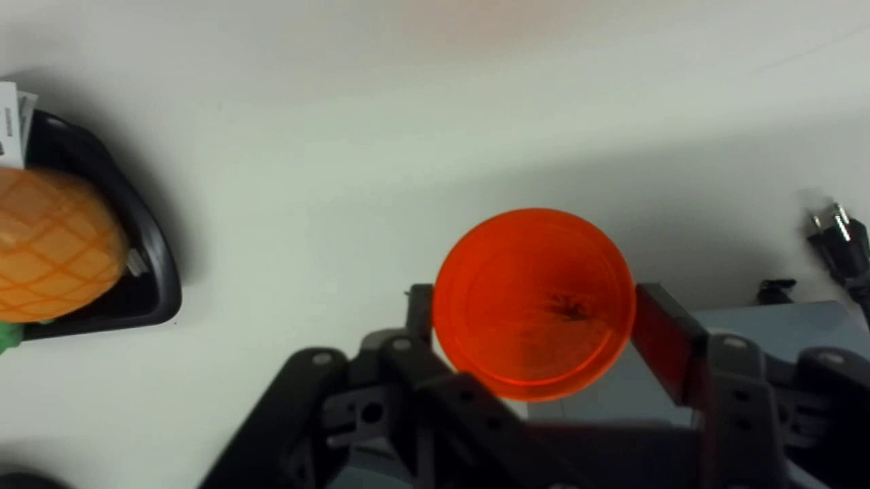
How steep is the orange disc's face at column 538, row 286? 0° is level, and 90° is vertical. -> 31°.
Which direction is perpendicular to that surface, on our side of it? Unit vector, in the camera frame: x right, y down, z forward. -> (-0.06, 0.01, -1.00)
